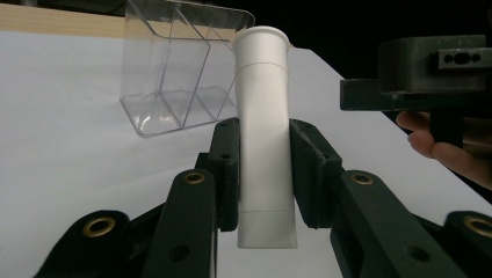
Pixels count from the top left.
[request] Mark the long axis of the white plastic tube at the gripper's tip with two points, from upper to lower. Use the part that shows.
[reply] column 262, row 26 and column 269, row 248
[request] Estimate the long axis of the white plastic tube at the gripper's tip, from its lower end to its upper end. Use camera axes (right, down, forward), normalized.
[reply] x=-0.01, y=-0.98, z=0.20
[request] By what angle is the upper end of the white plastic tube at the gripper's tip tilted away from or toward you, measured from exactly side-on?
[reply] Away by 14°
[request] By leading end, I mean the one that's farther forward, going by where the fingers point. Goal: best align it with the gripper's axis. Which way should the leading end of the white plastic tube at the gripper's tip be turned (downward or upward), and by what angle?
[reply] Turn it down by 61°
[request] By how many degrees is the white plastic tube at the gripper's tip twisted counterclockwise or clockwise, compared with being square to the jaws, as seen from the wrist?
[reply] CCW by 1°
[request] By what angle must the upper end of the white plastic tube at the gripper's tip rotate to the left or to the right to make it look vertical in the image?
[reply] Turn it right by 2°
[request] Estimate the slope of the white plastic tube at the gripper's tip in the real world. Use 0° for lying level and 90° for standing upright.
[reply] 31°
